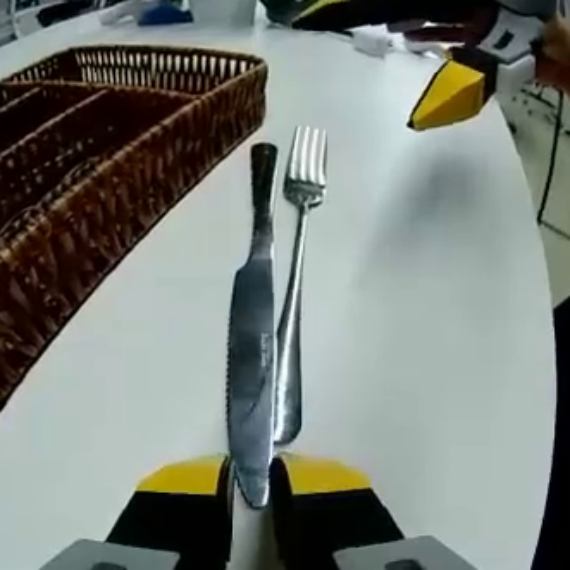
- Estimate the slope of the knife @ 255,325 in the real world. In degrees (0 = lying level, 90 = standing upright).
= 0 deg
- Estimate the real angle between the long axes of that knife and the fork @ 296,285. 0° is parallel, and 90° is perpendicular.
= 5 deg
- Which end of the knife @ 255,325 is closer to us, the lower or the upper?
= lower
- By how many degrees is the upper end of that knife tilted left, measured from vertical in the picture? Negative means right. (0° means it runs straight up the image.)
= -3
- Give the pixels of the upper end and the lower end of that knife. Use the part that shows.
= 264,143 and 243,506
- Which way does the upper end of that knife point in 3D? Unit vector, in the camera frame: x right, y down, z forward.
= (0.00, -0.77, 0.64)
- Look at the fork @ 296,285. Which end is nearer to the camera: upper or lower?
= lower
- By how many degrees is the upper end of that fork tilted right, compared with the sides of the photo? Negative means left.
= 5
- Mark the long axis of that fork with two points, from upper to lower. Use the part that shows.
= 307,126 and 278,443
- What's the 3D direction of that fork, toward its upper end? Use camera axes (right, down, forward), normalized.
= (0.09, -0.77, 0.63)
